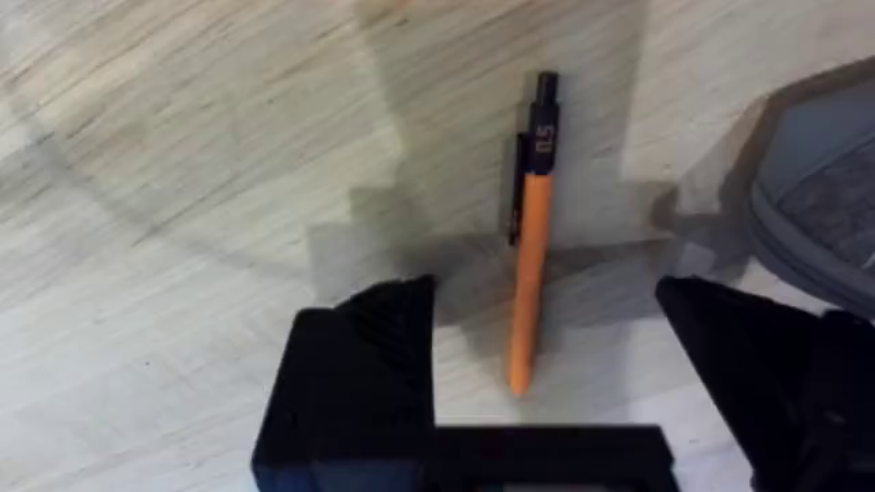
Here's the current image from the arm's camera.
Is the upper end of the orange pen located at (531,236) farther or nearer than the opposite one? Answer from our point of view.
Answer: nearer
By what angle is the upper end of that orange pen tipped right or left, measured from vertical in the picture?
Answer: right by 4 deg
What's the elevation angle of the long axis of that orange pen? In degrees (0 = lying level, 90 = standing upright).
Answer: 0 deg
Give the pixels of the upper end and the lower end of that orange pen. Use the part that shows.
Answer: (542,72) and (519,394)
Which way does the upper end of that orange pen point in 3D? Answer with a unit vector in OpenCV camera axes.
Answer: [-0.04, -0.85, -0.52]
